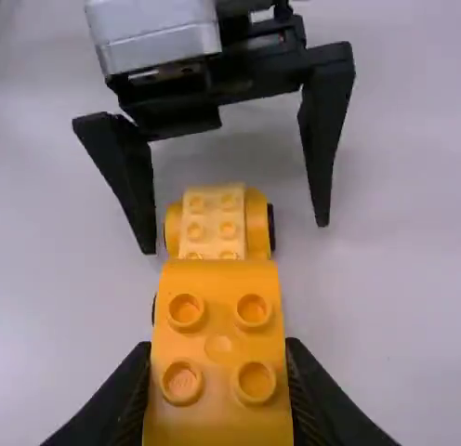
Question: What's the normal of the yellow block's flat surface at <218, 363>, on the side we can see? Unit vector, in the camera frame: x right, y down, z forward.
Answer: (0.00, -0.59, -0.81)

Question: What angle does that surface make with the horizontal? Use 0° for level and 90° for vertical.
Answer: 9°

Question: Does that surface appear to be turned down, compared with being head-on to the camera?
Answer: nope

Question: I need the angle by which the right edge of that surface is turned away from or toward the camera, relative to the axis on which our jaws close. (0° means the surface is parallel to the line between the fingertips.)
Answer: toward by 1°

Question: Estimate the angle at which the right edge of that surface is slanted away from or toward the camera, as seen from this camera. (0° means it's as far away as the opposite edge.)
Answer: toward by 2°

